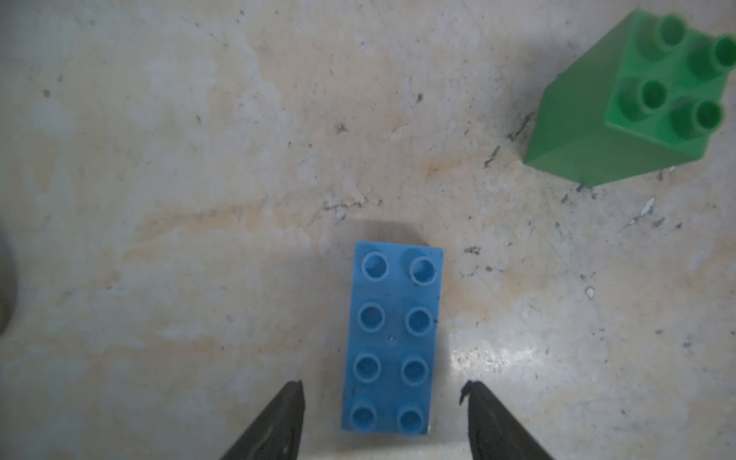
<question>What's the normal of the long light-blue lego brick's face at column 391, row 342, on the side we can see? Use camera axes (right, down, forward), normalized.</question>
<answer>(-0.03, -0.02, -1.00)</answer>
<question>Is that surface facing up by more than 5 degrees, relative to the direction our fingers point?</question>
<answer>Yes</answer>
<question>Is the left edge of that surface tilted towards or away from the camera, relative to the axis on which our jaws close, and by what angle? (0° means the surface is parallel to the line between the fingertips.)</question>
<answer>0 degrees</answer>
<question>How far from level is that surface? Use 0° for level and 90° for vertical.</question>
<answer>2 degrees</answer>
